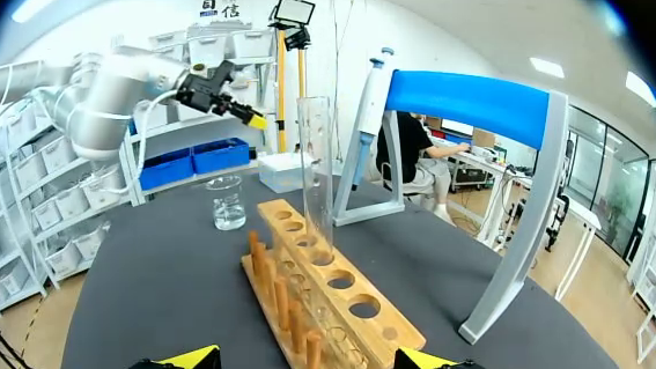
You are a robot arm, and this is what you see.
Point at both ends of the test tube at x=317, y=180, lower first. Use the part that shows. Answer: x=322, y=265 and x=311, y=97
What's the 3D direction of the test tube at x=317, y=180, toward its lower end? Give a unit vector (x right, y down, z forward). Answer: x=0.04, y=0.93, z=0.36
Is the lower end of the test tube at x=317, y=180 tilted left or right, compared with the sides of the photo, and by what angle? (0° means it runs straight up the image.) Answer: Right by 4°.
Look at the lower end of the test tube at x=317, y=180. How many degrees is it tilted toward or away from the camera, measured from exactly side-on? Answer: Away by 23°.
